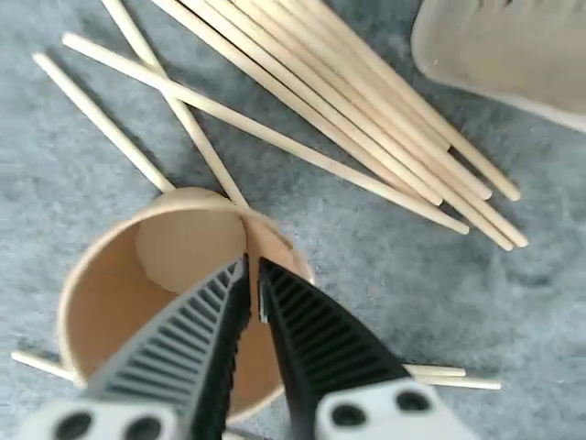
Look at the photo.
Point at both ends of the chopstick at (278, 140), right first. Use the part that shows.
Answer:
(468, 231) and (63, 36)
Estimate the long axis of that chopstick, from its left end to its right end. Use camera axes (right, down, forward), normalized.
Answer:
[0.90, 0.40, 0.19]
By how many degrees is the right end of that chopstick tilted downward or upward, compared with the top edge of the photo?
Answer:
26° down.
